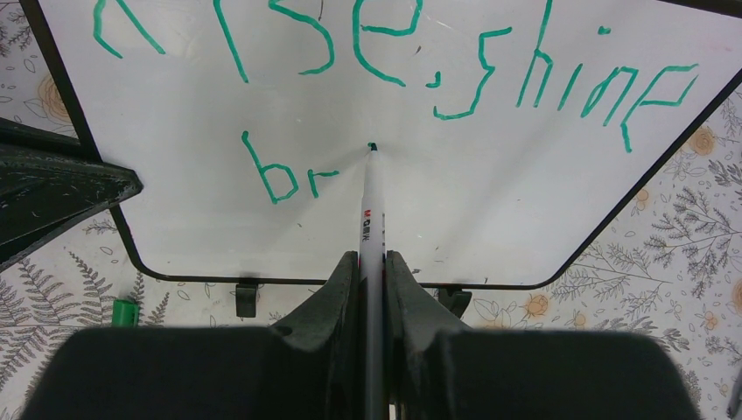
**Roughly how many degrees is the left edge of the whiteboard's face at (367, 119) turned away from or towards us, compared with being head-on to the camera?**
towards by 6 degrees

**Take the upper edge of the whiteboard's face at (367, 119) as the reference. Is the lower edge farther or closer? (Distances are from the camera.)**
farther

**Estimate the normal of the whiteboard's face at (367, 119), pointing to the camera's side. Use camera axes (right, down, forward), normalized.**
[0.09, 0.72, -0.69]

